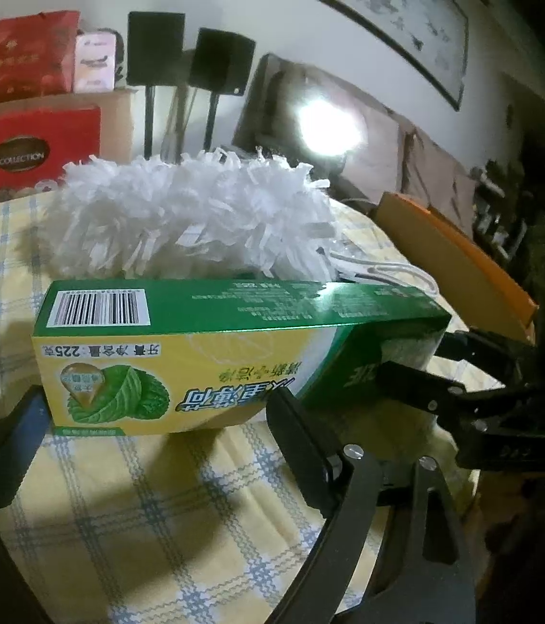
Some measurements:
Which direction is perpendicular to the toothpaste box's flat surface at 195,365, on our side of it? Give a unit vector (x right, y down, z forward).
[0.42, 0.55, -0.73]
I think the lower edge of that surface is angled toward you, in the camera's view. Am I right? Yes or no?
no
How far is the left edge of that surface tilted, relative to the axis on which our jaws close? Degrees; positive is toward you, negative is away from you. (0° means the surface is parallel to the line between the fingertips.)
6
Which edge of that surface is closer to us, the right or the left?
left
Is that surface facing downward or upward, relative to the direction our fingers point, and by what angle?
17° down
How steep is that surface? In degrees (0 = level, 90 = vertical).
77°
